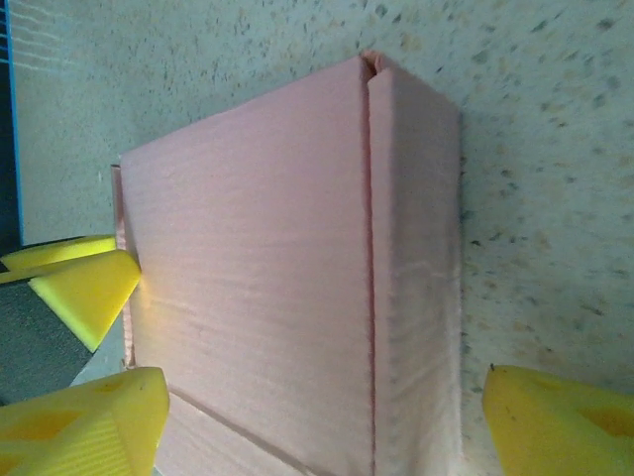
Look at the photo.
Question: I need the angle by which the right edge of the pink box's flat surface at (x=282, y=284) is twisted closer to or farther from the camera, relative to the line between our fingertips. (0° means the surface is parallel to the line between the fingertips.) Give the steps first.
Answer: Normal (right, down, forward): (-0.70, 0.04, -0.71)
Line between the fingertips: (1.00, -0.01, -0.01)
Result: Closer by 44°

